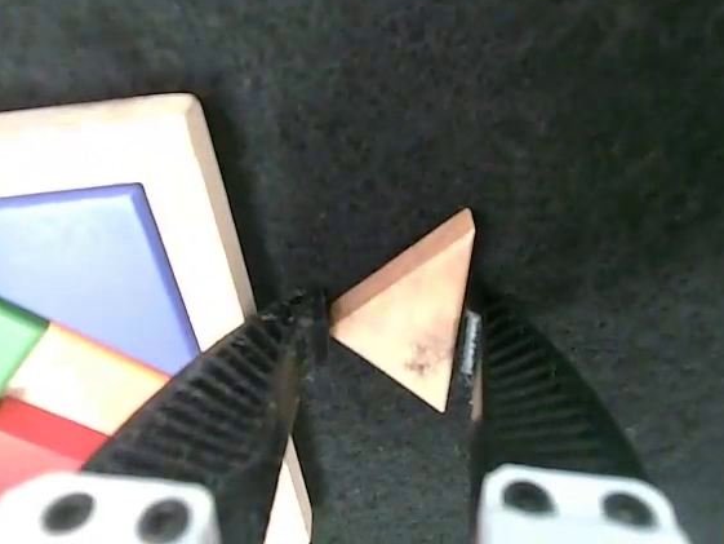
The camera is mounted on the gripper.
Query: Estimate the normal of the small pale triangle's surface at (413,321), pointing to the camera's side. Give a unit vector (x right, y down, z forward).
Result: (-0.02, 0.64, -0.77)
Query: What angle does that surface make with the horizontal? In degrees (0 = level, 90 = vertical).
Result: 3 degrees.
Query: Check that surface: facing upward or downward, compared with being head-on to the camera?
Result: Down.
